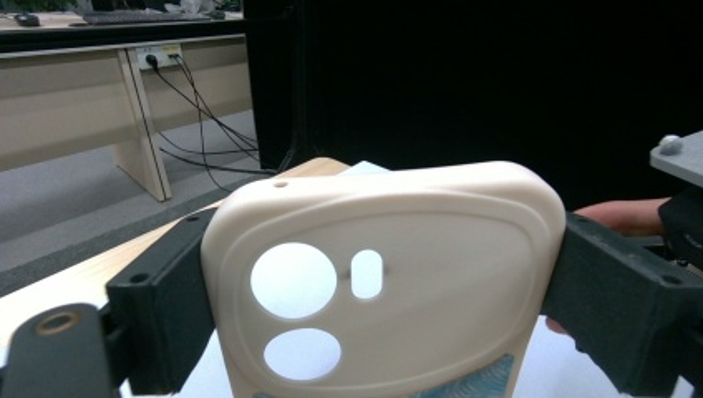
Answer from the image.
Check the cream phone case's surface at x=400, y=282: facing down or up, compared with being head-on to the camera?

down

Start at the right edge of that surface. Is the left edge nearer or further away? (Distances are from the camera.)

nearer

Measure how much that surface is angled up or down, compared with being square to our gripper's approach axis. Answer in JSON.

{"direction": "down", "degrees": 3}

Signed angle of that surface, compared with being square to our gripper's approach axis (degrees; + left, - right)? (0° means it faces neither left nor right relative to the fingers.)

-4

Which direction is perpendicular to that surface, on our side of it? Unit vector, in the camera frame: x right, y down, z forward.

(0.08, 0.34, -0.94)

